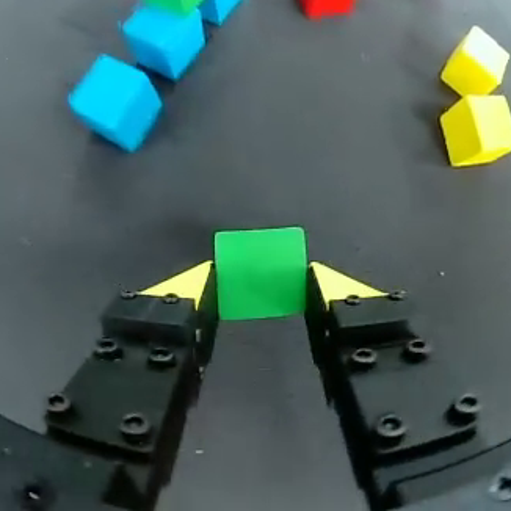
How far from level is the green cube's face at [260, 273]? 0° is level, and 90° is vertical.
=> 2 degrees
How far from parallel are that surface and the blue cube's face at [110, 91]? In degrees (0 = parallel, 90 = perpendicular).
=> 2 degrees
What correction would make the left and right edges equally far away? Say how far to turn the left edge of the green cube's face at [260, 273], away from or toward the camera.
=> turn it away from the camera by 1 degree
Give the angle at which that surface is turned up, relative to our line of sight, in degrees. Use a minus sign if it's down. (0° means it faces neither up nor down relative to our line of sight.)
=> -3
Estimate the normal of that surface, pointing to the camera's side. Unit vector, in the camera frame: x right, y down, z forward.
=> x=0.00, y=0.00, z=-1.00
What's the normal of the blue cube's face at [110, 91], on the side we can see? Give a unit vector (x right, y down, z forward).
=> x=0.04, y=0.02, z=-1.00
